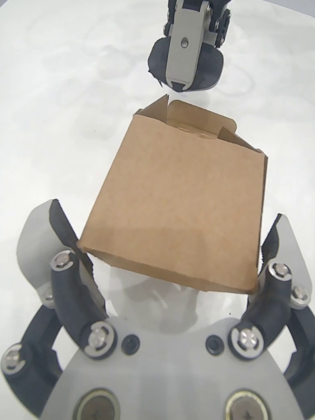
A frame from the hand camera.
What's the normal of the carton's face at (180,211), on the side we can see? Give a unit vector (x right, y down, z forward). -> [0.05, -0.33, -0.94]
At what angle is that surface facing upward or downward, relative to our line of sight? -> upward by 19°
